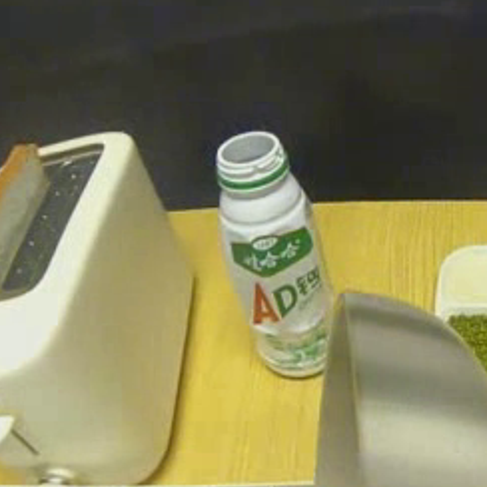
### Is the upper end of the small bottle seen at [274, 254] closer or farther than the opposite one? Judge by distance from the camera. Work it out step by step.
Ends: upper [249, 132]; lower [305, 376]
Axis, lower to upper (right, down, forward): [-0.21, -0.84, -0.51]
Result: closer

